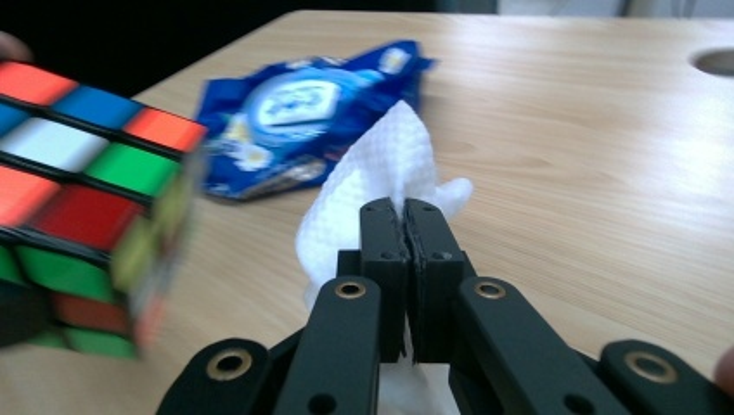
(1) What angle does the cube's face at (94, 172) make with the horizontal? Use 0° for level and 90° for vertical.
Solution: 33 degrees
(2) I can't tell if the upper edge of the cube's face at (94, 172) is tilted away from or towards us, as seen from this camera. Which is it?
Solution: away
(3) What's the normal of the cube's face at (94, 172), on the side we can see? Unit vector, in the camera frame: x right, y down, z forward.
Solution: [0.38, -0.66, -0.65]
